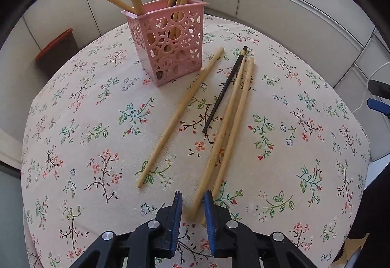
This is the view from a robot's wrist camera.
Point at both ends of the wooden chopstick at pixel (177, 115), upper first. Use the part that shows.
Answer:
(223, 47) and (138, 187)
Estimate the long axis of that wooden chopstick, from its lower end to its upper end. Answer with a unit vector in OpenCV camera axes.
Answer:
x=0.40, y=-0.81, z=0.43
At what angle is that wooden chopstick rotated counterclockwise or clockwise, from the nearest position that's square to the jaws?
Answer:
clockwise by 28°
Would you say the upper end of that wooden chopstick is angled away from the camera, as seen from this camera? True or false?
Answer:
true
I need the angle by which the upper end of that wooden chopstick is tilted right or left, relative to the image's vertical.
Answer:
right by 31°
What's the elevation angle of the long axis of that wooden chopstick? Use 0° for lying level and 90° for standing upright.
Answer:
0°
